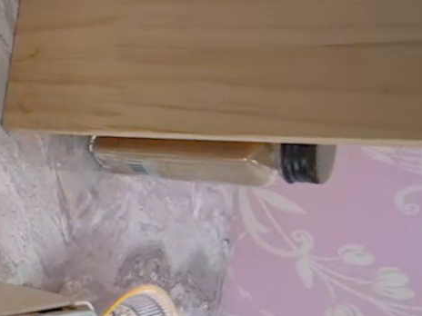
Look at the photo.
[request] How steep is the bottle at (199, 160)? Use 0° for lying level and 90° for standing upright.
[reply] 88°.
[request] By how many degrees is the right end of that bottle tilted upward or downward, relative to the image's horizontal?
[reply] 3° down.
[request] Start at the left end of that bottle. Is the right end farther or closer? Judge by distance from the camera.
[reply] Closer.
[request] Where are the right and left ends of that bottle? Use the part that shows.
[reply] (334, 166) and (89, 155)
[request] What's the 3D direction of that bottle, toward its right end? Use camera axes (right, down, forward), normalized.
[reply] x=0.97, y=0.05, z=-0.24
